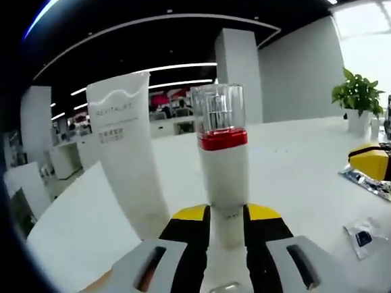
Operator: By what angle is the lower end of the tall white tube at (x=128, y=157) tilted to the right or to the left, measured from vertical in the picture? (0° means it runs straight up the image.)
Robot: 12 deg right
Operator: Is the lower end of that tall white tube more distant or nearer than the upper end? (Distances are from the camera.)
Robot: More distant
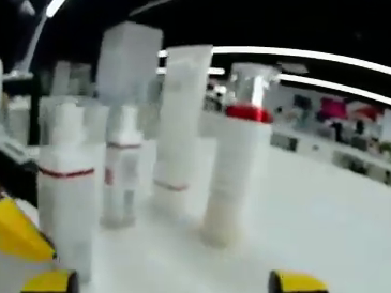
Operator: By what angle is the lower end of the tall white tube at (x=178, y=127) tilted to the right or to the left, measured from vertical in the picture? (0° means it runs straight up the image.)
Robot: 7 deg left
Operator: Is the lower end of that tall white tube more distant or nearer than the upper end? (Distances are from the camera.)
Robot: More distant
